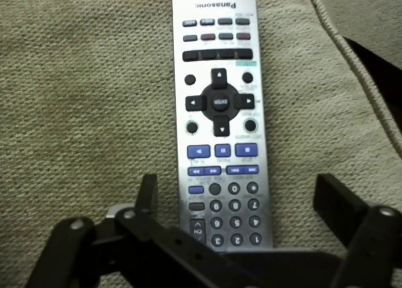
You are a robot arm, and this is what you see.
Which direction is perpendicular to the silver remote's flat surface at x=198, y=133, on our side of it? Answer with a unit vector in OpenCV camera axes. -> [0.06, -0.12, -0.99]
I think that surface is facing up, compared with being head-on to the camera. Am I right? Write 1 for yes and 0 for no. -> 1
